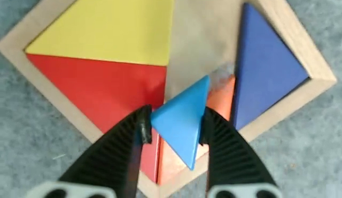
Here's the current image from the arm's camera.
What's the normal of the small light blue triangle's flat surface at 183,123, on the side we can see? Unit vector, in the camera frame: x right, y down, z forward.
(-0.04, 0.17, -0.99)

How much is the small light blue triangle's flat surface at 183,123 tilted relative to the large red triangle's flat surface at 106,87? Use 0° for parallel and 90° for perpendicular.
13°

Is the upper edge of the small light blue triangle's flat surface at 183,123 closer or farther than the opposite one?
closer

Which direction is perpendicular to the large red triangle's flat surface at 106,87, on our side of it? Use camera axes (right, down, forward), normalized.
(-0.02, 0.38, -0.92)

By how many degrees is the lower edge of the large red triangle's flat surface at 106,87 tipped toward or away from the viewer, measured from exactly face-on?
20° away

